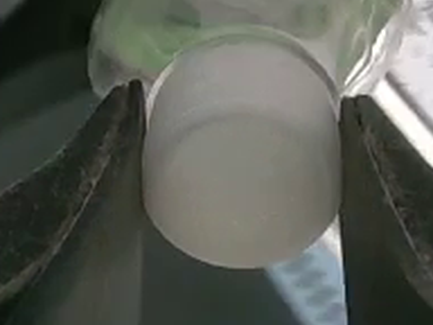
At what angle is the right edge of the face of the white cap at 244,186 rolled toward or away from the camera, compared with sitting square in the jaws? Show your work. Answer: Normal (right, down, forward): x=-0.01, y=0.41, z=-0.91
Line between the fingertips: x=1.00, y=0.01, z=-0.05
Result: 2° away
